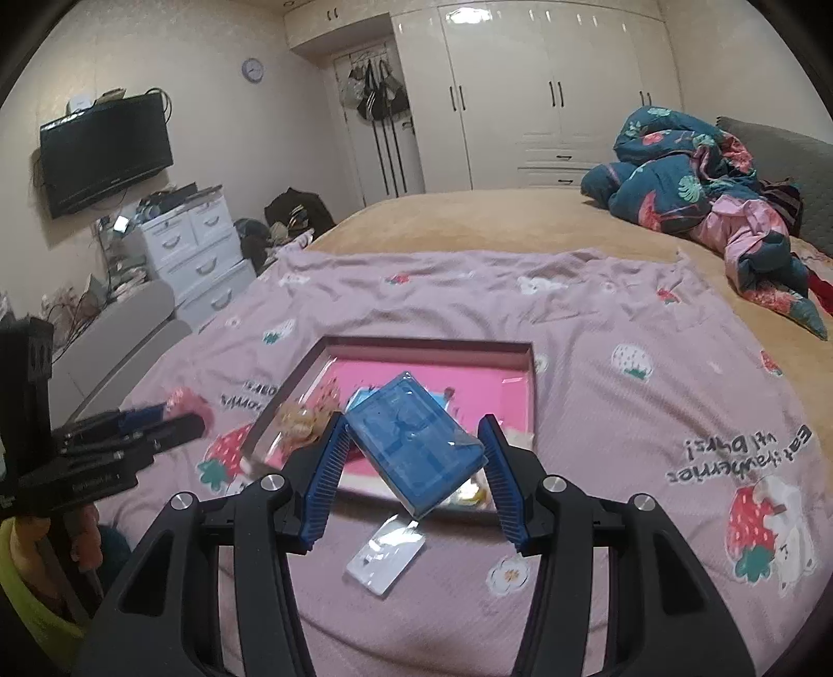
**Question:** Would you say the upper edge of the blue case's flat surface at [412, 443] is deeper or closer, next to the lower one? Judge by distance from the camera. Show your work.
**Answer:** Normal (right, down, forward): [-0.10, -0.59, -0.80]
Result: deeper

